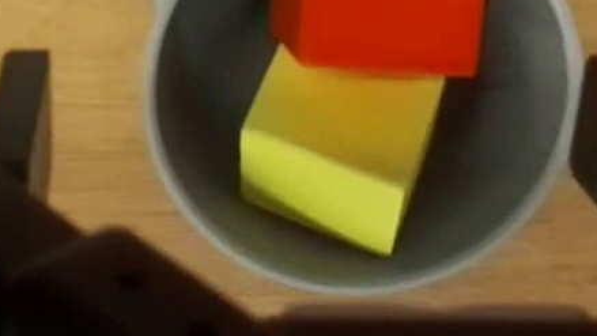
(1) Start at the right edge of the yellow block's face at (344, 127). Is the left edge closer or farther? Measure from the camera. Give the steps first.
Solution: Normal (right, down, forward): (0.13, -0.37, -0.92)
Result: closer
